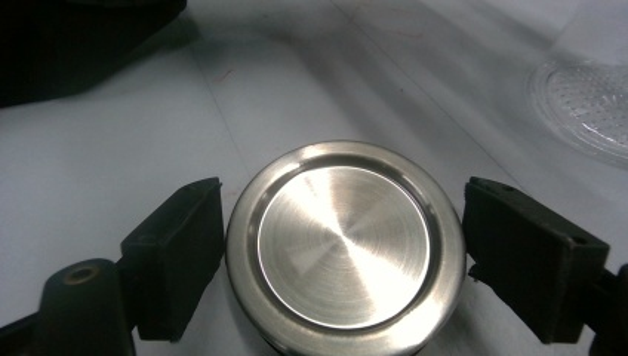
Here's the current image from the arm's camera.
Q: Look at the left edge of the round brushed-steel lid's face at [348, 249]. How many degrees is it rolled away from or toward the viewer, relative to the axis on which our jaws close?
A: 5 degrees away
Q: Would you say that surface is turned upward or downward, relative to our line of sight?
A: Up
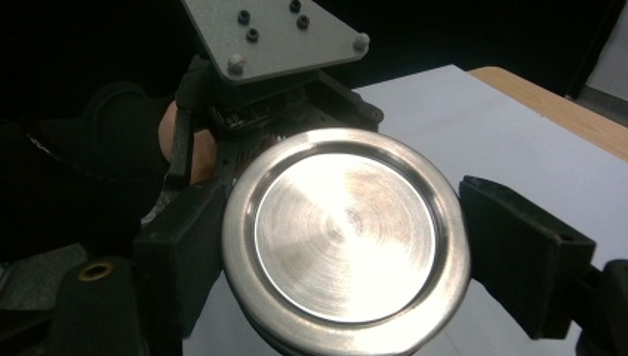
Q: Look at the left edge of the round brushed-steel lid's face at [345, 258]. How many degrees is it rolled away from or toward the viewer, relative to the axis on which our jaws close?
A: 1 degree away
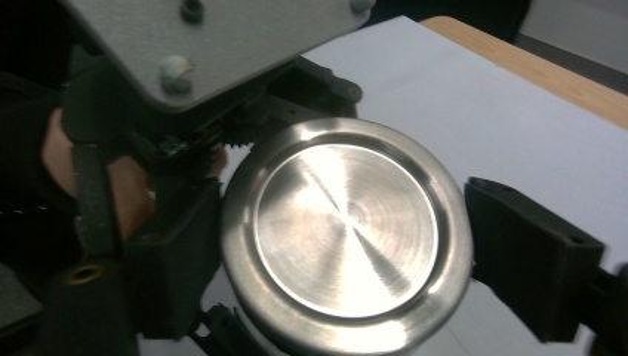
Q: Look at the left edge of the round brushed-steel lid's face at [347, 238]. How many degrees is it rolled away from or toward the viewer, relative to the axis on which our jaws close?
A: 4 degrees toward
